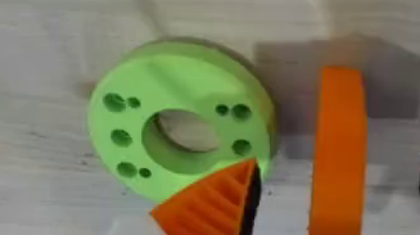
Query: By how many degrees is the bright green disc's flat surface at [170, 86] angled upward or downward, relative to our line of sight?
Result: 28 deg down.
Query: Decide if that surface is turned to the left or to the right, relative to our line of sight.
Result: Left.
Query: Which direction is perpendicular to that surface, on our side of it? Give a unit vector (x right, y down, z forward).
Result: [-0.23, 0.50, -0.84]
